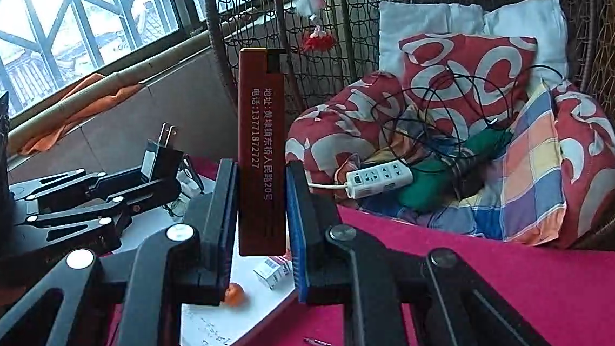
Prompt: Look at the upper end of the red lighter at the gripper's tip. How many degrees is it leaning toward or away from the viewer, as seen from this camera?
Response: Toward the viewer by 5 degrees

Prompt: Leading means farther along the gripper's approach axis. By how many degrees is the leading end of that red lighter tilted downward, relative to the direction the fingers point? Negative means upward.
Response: -67

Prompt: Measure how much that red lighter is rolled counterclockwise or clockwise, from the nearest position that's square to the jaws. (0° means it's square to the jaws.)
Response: Counterclockwise by 1 degree

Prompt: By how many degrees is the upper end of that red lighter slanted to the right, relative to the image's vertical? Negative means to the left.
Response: -1

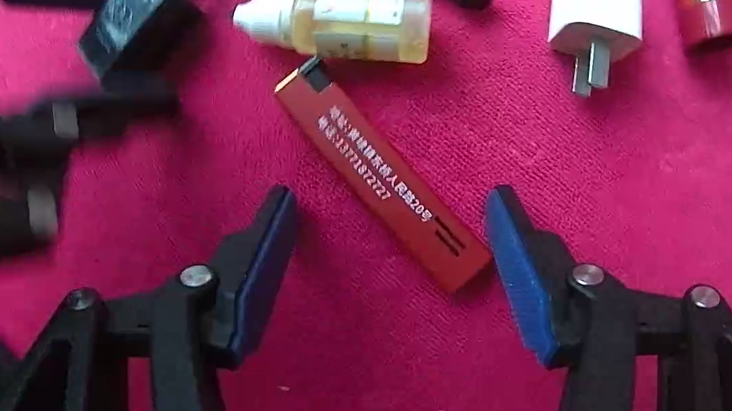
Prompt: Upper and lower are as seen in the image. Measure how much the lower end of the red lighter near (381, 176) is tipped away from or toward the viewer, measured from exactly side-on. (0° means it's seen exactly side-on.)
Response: Away from the viewer by 2 degrees

